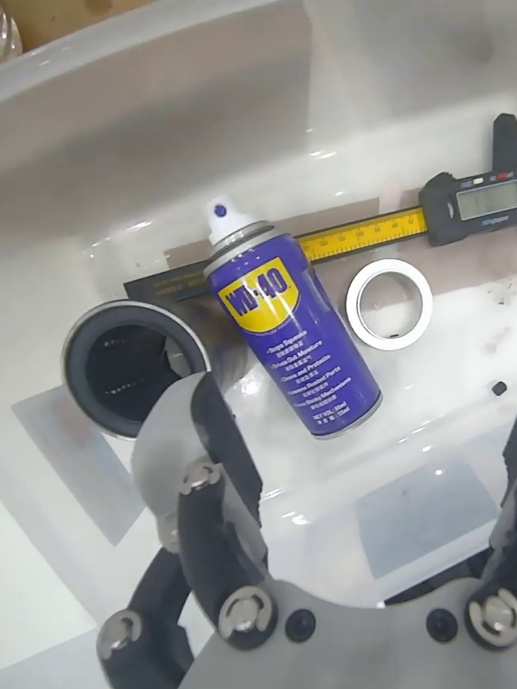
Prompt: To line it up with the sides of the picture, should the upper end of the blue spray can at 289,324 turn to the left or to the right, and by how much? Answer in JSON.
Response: {"turn": "right", "degrees": 32}

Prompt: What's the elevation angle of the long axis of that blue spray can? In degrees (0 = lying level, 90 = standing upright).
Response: 3 degrees

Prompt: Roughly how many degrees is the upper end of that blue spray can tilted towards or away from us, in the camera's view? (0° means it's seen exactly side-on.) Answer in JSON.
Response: {"direction": "towards", "degrees": 4}

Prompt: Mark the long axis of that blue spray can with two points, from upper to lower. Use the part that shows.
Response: 212,200 and 354,427

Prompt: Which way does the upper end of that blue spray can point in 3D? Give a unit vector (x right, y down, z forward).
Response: x=-0.54, y=-0.84, z=-0.06

